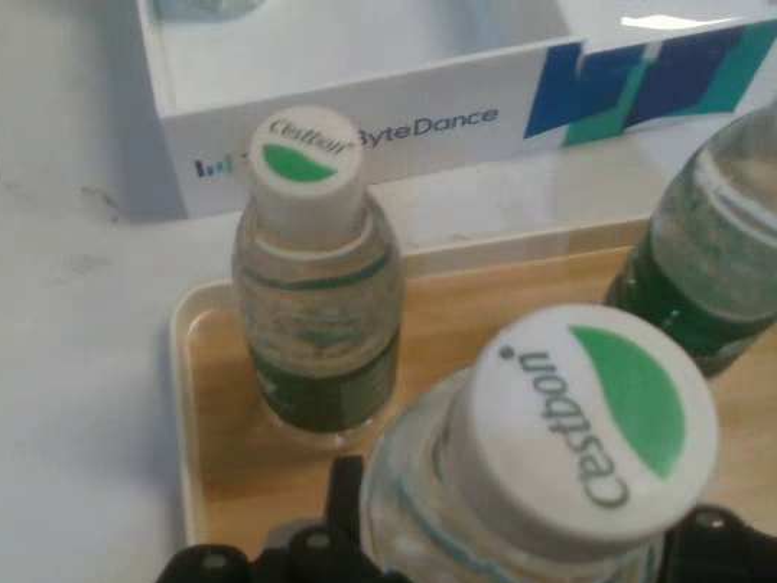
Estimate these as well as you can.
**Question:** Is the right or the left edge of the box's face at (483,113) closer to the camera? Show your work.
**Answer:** Normal (right, down, forward): x=0.25, y=0.85, z=-0.47
Result: left

